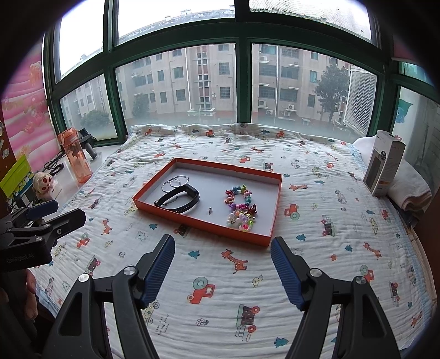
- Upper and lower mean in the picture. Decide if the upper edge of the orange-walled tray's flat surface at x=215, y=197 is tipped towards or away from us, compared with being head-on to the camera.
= away
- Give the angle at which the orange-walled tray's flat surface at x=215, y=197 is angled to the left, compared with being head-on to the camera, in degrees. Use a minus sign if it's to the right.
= 6
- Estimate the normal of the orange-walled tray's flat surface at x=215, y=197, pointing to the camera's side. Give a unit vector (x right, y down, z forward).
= (-0.05, -0.81, -0.59)
